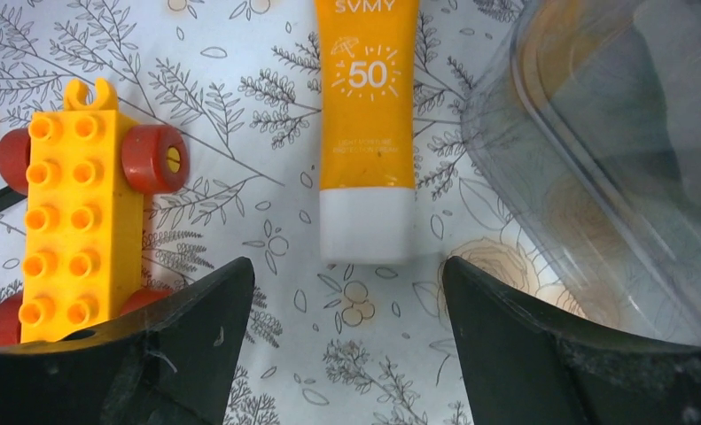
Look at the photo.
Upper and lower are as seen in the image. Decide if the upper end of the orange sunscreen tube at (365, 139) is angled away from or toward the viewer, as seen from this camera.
Away

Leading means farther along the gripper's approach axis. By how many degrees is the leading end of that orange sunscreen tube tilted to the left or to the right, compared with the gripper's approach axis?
Right by 2°

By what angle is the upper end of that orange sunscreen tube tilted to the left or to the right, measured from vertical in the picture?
Right by 1°

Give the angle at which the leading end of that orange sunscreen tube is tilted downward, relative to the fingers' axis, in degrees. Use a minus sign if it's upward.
-35

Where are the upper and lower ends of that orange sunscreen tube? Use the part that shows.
(368, 0) and (362, 263)

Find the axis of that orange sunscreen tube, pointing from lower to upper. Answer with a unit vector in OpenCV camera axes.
(0.03, -0.99, 0.10)

